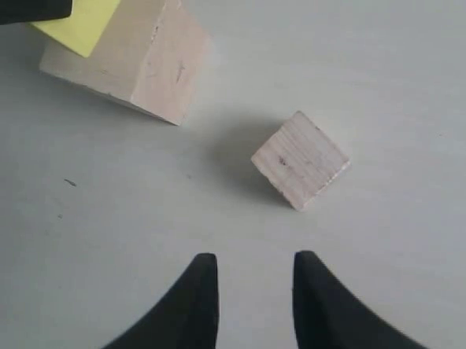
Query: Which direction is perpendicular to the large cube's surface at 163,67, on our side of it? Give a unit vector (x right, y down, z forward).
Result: x=0.89, y=0.35, z=-0.29
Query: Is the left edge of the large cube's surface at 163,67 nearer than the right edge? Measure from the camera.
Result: yes
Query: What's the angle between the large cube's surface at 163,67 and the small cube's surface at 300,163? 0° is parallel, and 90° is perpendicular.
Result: 89°
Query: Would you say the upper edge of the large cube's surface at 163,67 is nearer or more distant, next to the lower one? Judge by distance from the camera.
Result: nearer
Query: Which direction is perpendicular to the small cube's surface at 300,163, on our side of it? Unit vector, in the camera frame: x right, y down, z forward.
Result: x=-0.30, y=-0.09, z=-0.95
